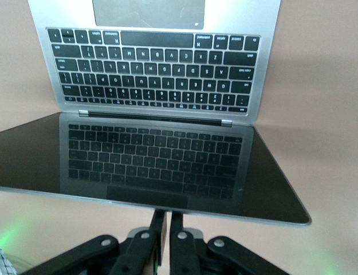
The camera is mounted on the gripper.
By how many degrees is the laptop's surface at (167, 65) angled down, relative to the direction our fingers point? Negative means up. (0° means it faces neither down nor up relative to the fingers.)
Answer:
24
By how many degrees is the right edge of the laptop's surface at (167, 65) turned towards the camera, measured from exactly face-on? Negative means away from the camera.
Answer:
10
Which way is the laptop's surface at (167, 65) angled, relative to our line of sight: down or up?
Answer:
Down.
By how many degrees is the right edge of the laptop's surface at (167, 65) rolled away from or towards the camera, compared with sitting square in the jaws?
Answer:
Towards the camera by 7 degrees.
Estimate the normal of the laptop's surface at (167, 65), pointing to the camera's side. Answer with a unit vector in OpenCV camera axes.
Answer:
(-0.12, 0.50, -0.86)
